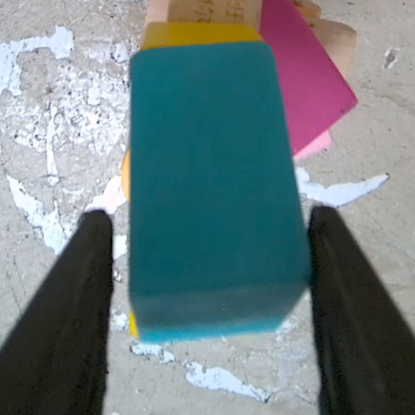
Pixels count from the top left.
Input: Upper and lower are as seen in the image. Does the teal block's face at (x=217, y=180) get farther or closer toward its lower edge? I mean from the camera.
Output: closer
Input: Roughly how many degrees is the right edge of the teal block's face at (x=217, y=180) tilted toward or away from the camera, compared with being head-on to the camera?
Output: 2° away
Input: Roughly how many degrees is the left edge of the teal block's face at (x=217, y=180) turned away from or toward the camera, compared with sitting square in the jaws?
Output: 1° toward
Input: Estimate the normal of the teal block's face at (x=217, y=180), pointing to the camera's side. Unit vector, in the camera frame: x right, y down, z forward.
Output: x=0.02, y=-0.29, z=-0.96
